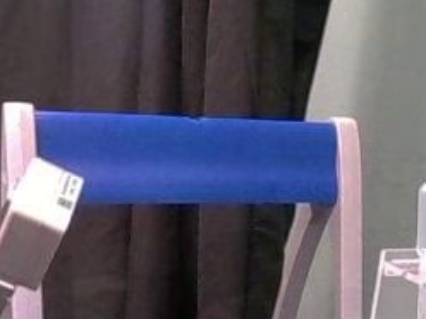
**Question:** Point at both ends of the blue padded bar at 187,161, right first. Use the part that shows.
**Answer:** 339,170 and 35,152

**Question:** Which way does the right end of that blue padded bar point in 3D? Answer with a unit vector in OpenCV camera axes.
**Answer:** (0.92, 0.06, 0.40)

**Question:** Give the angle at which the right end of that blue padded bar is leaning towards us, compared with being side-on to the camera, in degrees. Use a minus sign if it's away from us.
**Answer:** -22

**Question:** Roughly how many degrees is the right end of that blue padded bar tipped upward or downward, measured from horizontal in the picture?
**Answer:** 3° down

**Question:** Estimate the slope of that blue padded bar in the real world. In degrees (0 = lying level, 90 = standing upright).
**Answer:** 3°

